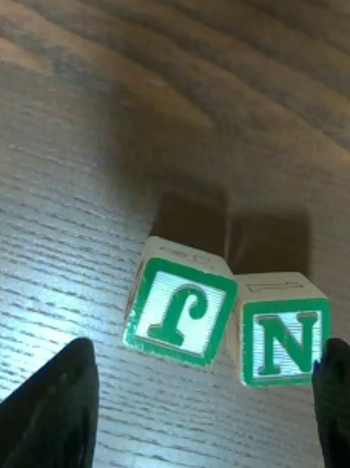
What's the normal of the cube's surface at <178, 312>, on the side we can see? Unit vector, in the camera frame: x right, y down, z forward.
x=0.05, y=0.20, z=-0.98
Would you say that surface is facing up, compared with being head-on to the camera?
no
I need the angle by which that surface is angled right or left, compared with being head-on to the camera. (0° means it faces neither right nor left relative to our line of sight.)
3° right
